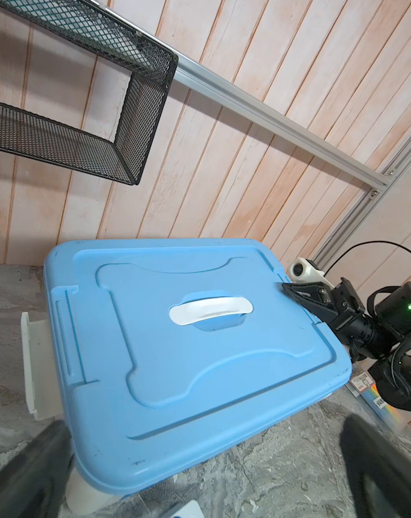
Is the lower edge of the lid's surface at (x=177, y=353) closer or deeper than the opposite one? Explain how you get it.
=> Normal (right, down, forward): x=0.33, y=-0.74, z=-0.58
Result: closer
